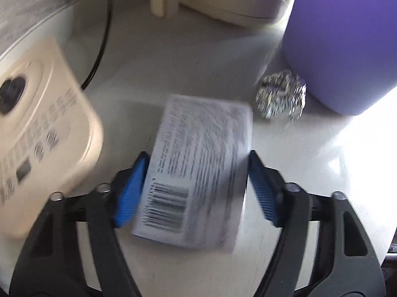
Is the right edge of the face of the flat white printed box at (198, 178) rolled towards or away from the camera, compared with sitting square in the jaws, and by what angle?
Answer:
away from the camera by 2°
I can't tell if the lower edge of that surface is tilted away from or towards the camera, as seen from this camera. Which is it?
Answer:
towards the camera
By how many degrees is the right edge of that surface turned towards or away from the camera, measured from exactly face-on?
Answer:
away from the camera by 3°
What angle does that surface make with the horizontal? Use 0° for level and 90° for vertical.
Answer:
0°
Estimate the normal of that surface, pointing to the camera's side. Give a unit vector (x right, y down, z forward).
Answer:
(0.06, -0.30, -0.95)
